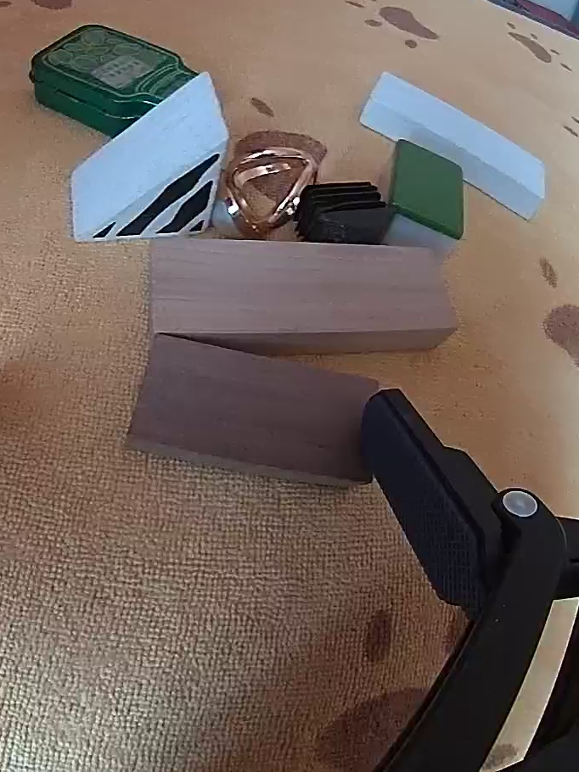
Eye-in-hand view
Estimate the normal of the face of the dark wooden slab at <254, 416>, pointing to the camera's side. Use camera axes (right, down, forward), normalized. [0.30, -0.33, -0.89]
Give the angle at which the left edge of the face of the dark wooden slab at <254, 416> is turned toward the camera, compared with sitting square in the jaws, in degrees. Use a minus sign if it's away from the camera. 4
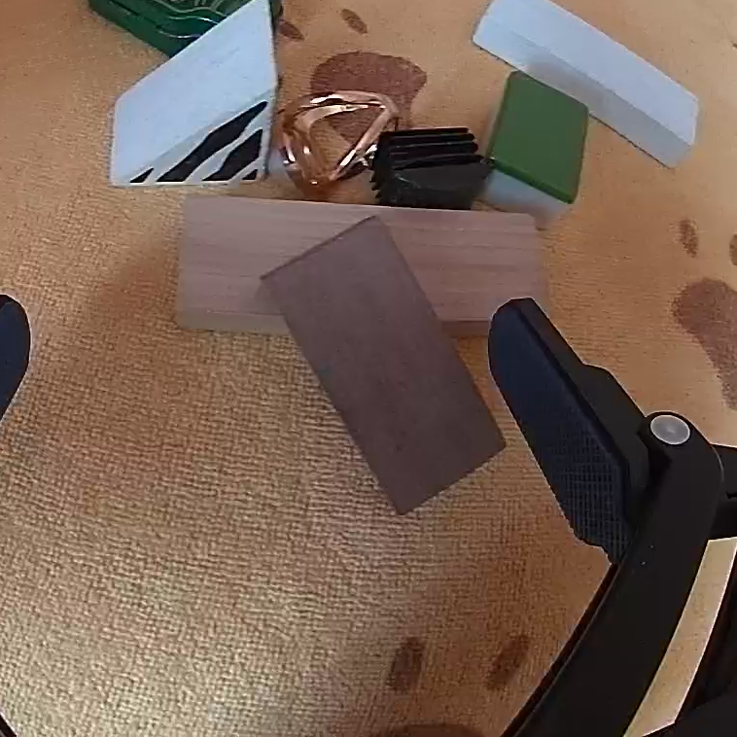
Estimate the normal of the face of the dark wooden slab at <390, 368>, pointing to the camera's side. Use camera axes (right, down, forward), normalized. [0.25, 0.14, -0.96]
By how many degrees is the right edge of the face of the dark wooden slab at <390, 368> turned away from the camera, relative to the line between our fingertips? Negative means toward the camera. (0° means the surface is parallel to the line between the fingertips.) 3
